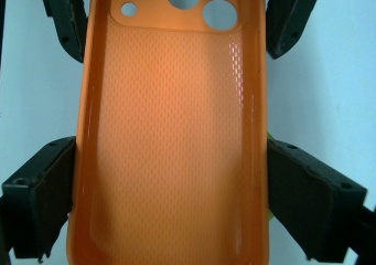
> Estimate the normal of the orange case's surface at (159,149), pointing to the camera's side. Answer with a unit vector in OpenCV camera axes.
x=0.20, y=-0.16, z=-0.97
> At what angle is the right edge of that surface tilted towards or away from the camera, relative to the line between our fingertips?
away by 1 deg
